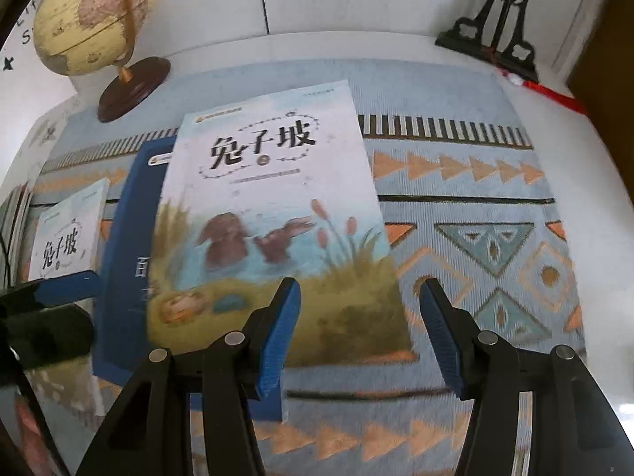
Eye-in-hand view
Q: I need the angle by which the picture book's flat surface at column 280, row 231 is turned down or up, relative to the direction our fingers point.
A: 45° up
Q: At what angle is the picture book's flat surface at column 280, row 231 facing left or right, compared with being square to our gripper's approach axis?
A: 4° right
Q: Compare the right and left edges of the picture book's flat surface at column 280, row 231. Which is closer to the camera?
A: The right edge
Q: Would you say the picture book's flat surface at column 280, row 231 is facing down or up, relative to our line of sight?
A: Up
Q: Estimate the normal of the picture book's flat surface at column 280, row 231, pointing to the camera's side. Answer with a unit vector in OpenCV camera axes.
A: (-0.08, -0.42, -0.91)
